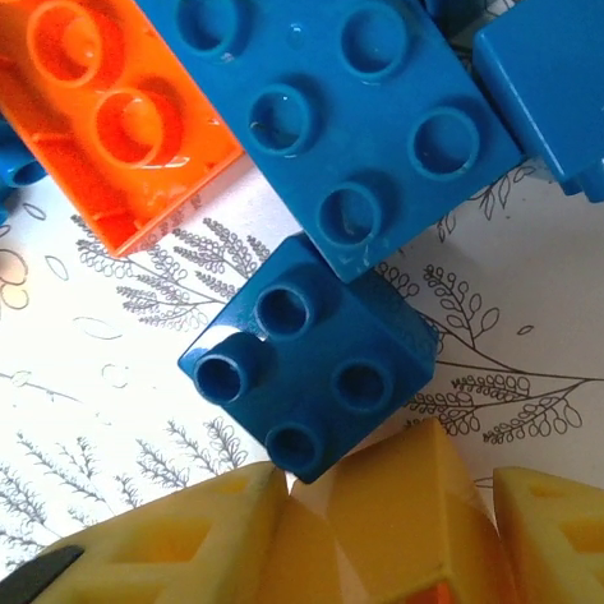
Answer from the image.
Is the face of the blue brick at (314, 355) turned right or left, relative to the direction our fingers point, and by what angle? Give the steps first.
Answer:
Normal (right, down, forward): (-0.28, 0.24, -0.93)
Fingers: (0.14, -0.43, 0.89)
Result: left by 8°
